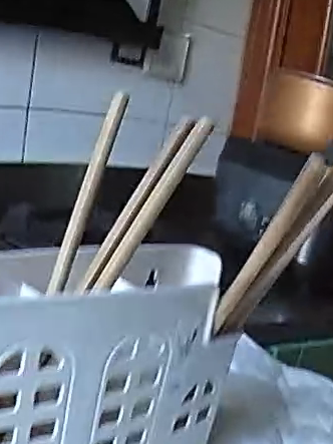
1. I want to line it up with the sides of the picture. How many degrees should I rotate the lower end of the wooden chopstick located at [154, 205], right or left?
Turn it 33° right.
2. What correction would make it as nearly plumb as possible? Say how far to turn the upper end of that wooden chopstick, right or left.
Turn it 22° left.
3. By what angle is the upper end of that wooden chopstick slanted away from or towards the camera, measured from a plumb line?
14° away from the camera.
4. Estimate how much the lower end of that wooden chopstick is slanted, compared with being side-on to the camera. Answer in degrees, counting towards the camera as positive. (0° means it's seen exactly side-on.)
4
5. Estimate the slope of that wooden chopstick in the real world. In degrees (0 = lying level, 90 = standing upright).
65°.
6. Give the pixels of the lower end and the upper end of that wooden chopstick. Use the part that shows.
[99, 292] and [210, 120]
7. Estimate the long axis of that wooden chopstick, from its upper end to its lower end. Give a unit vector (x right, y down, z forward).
[-0.53, 0.85, -0.06]
